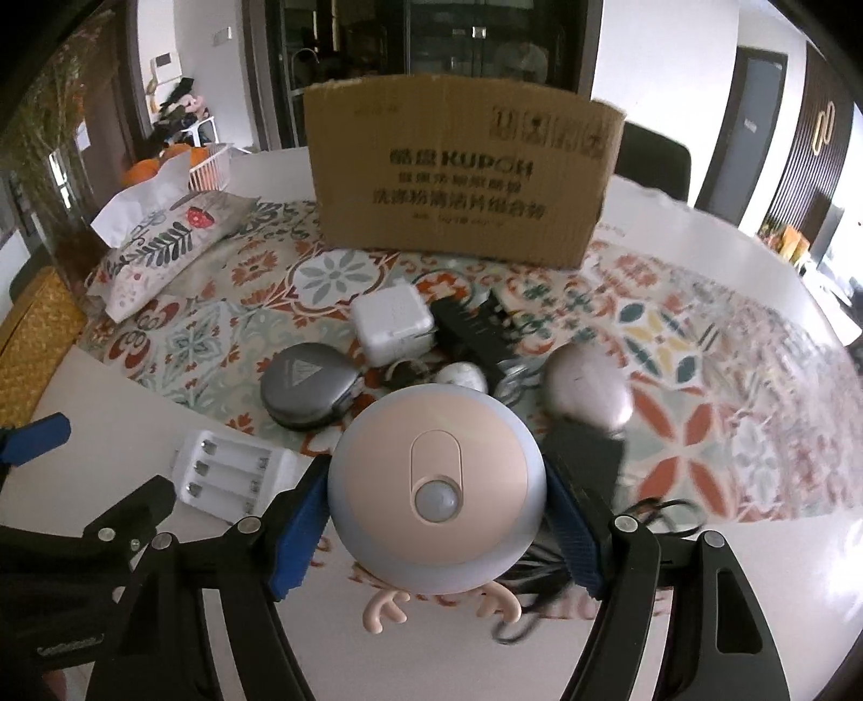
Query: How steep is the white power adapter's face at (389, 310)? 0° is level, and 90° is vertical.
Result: 3°
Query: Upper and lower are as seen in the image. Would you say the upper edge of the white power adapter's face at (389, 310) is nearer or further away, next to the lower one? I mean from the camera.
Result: Further away
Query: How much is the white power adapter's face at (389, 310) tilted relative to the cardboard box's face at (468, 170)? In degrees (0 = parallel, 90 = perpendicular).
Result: 89°
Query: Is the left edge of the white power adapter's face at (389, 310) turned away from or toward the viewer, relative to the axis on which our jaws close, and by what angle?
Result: Away by 2°
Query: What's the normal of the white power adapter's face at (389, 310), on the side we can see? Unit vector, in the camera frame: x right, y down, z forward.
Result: x=-0.04, y=-0.62, z=-0.78
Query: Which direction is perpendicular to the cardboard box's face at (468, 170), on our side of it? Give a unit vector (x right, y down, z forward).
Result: x=-0.15, y=0.76, z=-0.63
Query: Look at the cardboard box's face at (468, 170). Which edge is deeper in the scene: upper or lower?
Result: Lower
